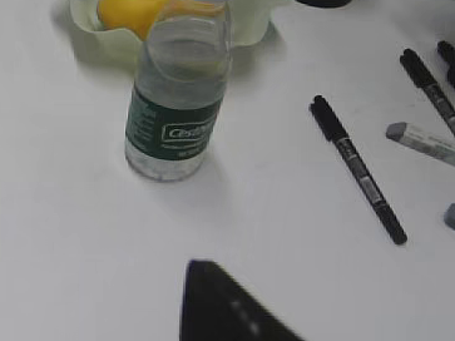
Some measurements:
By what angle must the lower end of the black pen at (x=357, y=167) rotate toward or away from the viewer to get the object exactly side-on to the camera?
Turn it away from the viewer by 30 degrees
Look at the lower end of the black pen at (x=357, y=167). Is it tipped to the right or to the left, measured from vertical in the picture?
Right
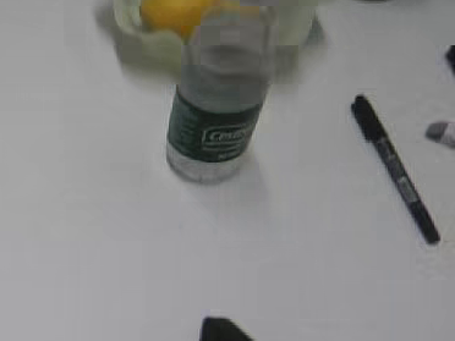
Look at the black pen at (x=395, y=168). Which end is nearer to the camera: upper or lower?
Lower
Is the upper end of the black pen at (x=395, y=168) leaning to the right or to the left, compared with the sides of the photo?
Left
